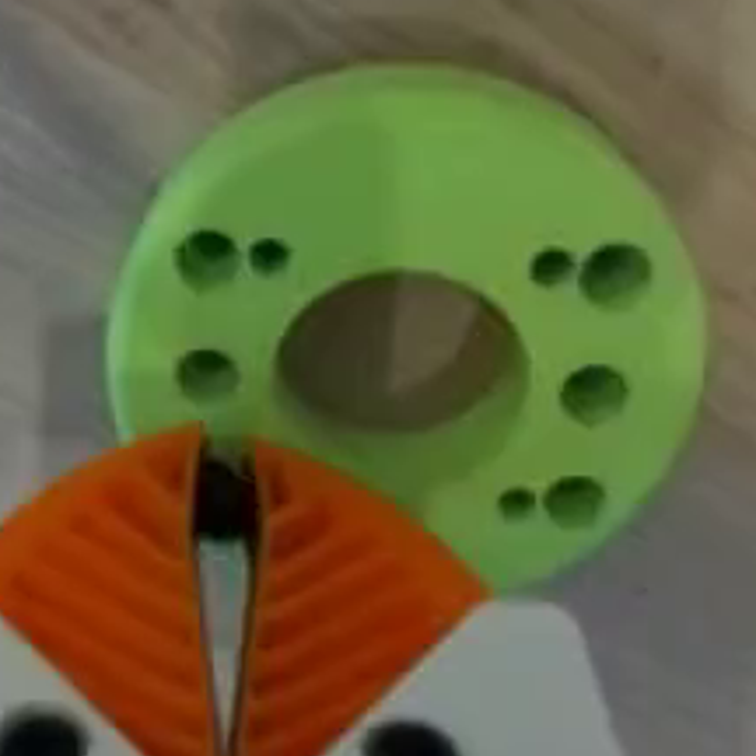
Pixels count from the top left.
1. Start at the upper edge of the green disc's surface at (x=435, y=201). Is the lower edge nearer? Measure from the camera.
no
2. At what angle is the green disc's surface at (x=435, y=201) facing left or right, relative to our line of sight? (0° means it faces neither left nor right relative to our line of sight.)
right by 4°
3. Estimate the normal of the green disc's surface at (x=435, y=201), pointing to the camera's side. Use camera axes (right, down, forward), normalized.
[0.02, 0.45, -0.89]
